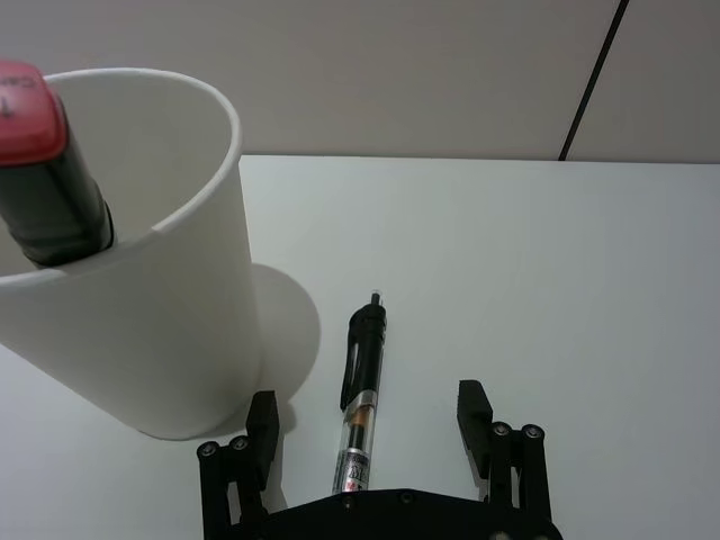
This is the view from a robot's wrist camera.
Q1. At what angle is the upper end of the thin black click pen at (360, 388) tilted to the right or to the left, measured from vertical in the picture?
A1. 5° to the right

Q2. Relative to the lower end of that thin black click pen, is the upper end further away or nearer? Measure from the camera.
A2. Further away

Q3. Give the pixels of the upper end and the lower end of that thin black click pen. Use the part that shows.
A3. (369, 291) and (350, 495)

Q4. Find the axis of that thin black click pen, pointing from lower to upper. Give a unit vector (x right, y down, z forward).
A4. (0.09, -0.77, 0.63)

